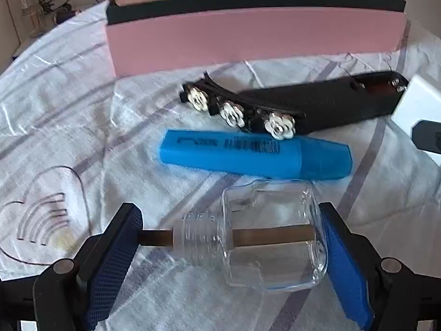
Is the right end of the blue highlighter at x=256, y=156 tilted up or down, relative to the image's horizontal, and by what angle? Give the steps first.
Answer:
Ends: right x=353, y=164; left x=159, y=145
Result: 6° down
